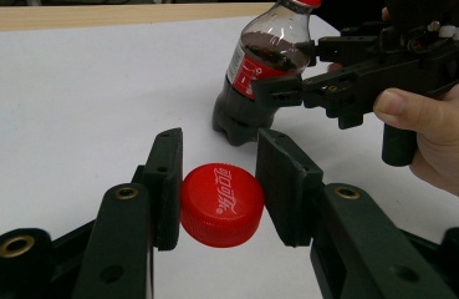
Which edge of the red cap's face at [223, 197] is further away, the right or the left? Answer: right
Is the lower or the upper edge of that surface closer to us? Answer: lower
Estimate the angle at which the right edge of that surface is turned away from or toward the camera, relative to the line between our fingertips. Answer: away by 7°
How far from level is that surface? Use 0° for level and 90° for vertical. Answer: 10°
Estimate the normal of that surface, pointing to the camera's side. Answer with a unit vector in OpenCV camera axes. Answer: x=0.19, y=-0.71, z=-0.68
